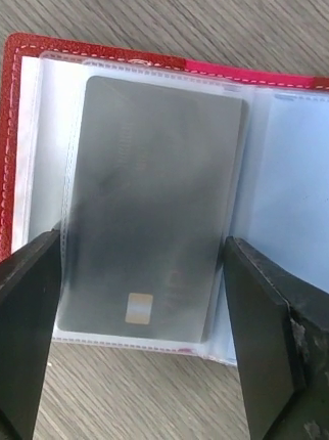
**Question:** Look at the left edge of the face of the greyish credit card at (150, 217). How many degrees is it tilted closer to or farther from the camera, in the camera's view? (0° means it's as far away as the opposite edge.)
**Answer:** closer to the camera by 2°

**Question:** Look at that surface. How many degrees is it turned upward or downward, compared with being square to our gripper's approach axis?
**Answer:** upward by 40°

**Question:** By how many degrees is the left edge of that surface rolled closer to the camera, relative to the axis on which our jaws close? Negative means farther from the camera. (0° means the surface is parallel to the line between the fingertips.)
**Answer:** 2

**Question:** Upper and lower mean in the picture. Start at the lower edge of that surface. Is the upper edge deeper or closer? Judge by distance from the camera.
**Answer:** closer

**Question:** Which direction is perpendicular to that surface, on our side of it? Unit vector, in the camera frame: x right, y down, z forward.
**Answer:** [0.06, 0.23, -0.97]

